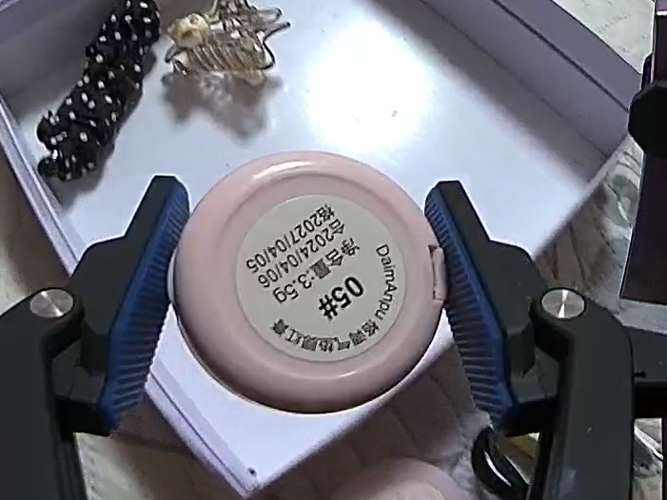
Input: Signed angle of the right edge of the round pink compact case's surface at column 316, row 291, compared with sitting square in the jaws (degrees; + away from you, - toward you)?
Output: 10
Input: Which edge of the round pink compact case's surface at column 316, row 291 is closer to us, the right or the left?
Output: left
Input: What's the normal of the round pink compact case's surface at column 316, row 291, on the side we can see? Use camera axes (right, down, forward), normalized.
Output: [0.24, -0.20, -0.95]
